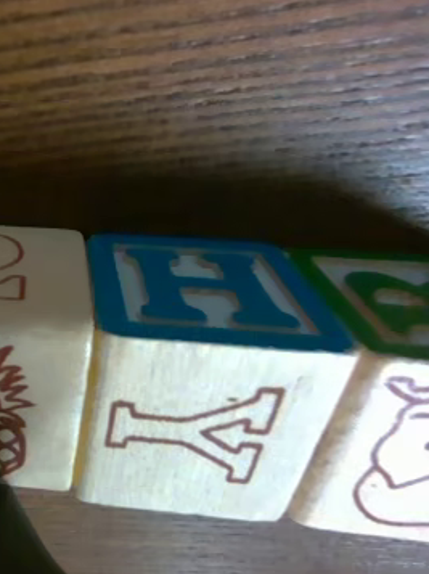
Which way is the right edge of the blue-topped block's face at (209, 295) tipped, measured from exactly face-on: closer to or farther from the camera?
farther
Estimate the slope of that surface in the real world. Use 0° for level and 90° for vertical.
86 deg
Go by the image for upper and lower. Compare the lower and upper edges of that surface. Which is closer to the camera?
lower
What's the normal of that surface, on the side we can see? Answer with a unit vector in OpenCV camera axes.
(0.25, -0.83, -0.50)
